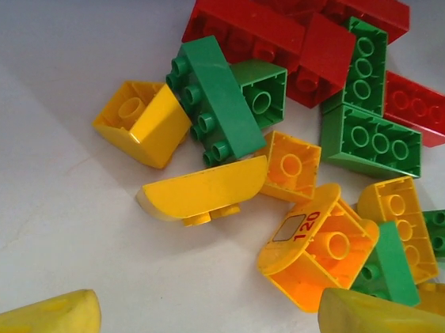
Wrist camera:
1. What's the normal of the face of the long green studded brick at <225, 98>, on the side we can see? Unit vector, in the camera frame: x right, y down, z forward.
(0.34, -0.22, -0.91)
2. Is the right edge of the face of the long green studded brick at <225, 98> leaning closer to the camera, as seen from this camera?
No.
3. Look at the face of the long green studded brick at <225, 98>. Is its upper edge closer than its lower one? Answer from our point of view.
No.
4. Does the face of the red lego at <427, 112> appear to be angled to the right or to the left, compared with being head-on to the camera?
Right.
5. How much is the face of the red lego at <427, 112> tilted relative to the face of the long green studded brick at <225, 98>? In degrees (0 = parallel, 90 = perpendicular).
6 deg.
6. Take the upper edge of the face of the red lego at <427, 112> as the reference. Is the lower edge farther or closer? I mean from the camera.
Closer.
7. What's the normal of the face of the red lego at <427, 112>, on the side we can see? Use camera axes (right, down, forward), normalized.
(0.34, -0.32, -0.89)
